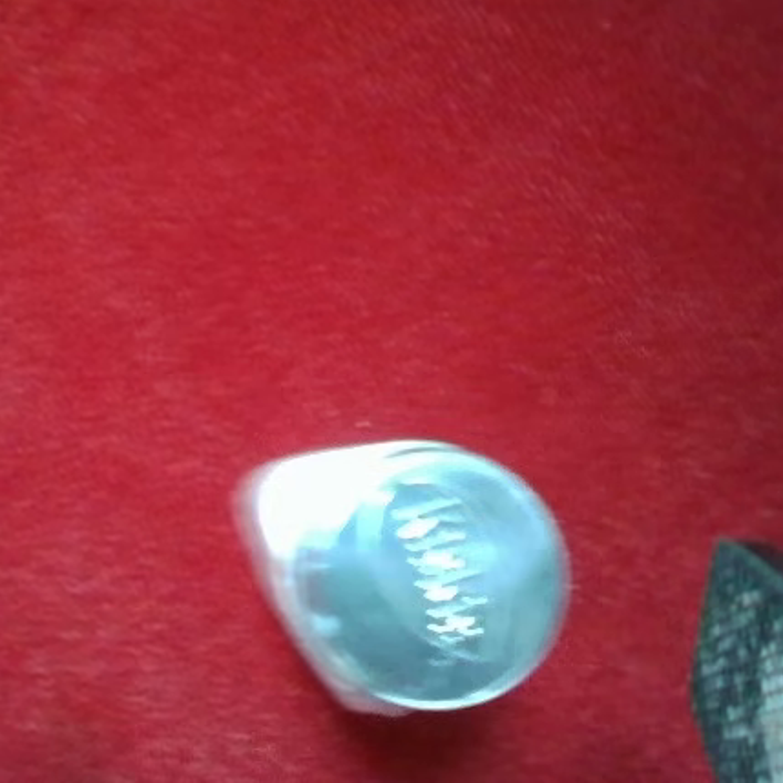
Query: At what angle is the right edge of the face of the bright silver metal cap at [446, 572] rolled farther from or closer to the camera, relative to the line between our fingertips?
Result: 2 deg farther.
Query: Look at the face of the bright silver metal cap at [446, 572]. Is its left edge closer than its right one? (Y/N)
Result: Y
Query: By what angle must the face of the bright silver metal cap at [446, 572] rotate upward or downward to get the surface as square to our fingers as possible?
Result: Turn it 38 deg down.
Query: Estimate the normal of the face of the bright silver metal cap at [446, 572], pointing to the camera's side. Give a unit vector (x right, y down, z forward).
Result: (0.19, -0.23, -0.96)
